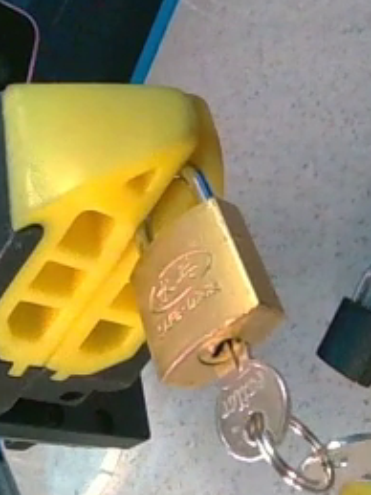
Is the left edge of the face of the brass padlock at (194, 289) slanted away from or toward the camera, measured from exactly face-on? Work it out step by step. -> Normal (right, down, forward): x=-0.67, y=-0.29, z=-0.68
Result: away from the camera
